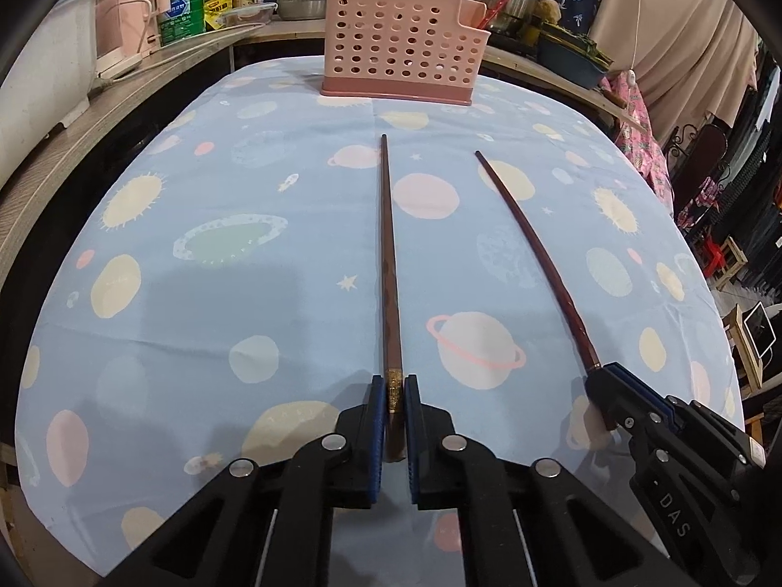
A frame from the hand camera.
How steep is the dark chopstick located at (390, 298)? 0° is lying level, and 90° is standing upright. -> 2 degrees
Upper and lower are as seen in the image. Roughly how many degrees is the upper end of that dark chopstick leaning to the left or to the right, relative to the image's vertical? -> 2 degrees left
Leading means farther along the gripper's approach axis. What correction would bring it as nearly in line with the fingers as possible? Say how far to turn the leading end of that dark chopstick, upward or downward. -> turn it 43 degrees down
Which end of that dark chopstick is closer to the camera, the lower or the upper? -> lower
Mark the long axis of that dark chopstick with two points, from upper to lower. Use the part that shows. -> (384, 134) and (396, 461)
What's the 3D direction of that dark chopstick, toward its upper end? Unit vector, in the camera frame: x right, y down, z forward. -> [-0.03, -0.83, 0.55]
